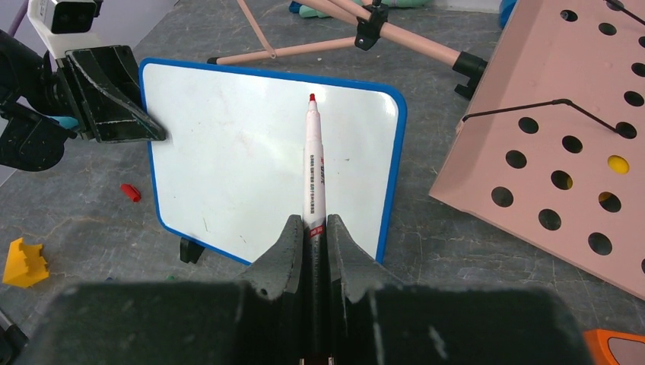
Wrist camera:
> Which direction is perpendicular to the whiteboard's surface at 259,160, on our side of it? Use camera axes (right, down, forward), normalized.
(-0.47, 0.30, -0.83)
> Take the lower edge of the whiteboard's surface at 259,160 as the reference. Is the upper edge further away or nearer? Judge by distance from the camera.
Nearer.
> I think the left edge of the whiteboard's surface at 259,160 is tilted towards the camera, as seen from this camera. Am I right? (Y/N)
N
